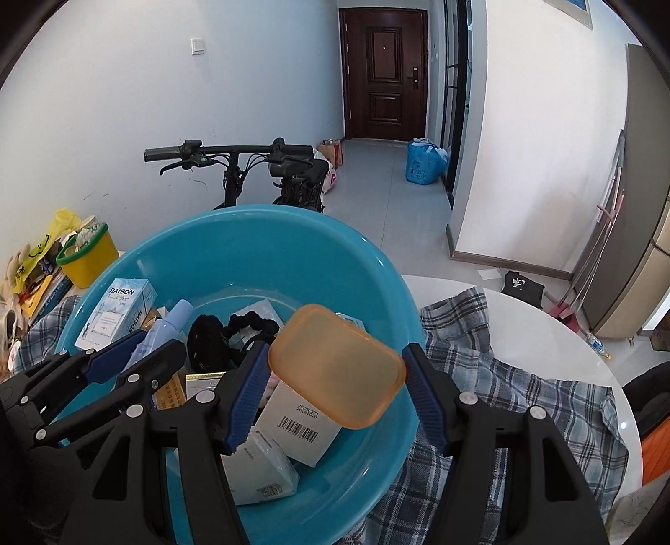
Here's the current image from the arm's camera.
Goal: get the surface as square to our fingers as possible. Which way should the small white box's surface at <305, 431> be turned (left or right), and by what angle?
Turn it right by 2 deg
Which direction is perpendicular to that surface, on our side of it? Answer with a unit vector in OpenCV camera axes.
(-0.03, -0.21, -0.98)
